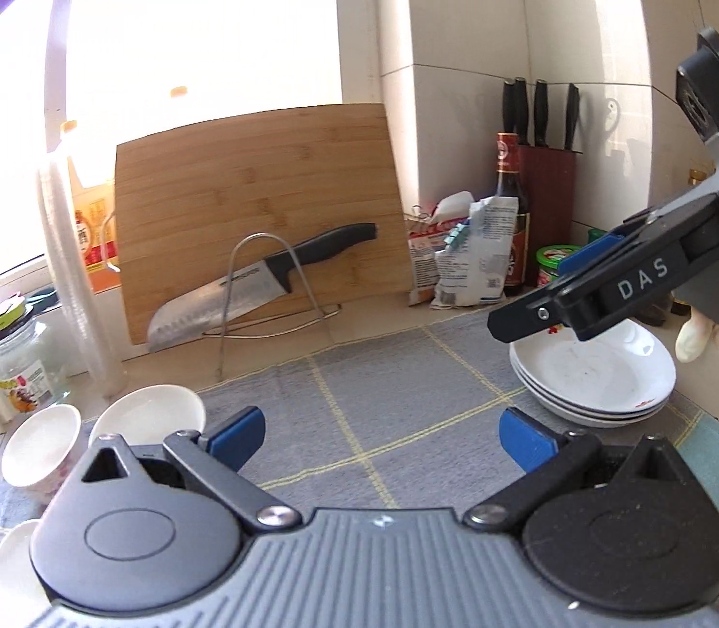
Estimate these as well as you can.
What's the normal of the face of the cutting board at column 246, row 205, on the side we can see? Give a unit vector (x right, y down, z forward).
x=0.23, y=0.06, z=-0.97

